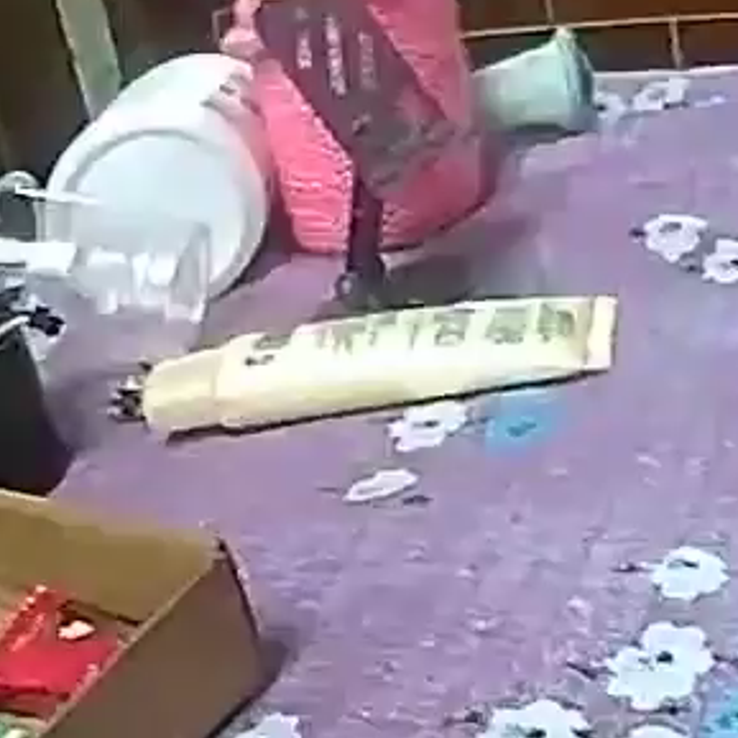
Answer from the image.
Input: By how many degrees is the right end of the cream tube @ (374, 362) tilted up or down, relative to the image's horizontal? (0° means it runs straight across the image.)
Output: 8° up
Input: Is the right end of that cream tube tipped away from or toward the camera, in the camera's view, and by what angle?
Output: 11° toward
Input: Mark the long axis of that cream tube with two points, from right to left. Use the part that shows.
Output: (616, 332) and (135, 404)
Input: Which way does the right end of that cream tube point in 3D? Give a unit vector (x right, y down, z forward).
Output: [0.97, -0.12, -0.20]
